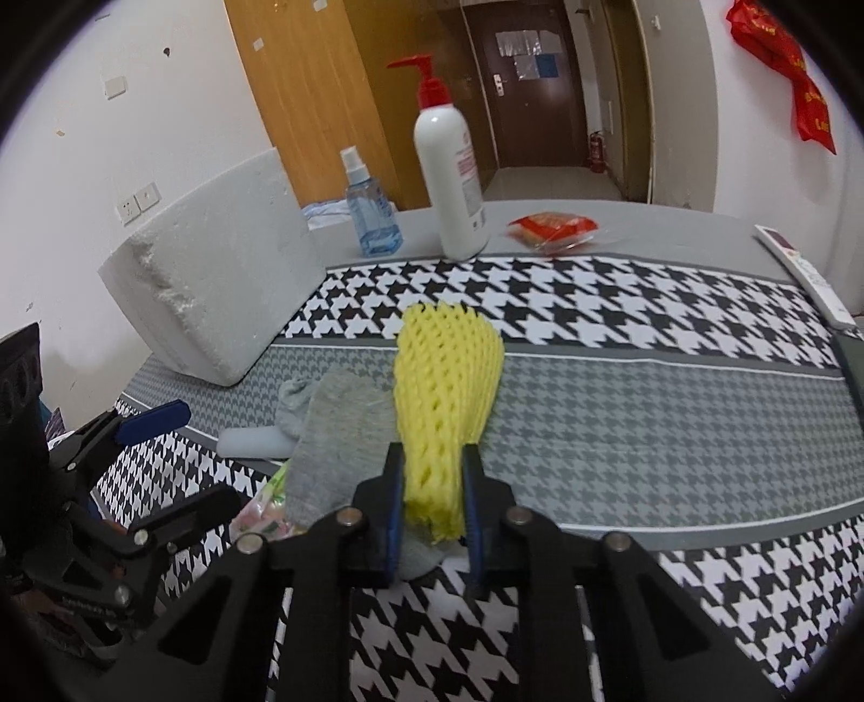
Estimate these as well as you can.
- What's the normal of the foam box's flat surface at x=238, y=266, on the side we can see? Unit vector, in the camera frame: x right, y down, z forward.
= x=0.92, y=0.08, z=-0.38
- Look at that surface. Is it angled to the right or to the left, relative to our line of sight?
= right
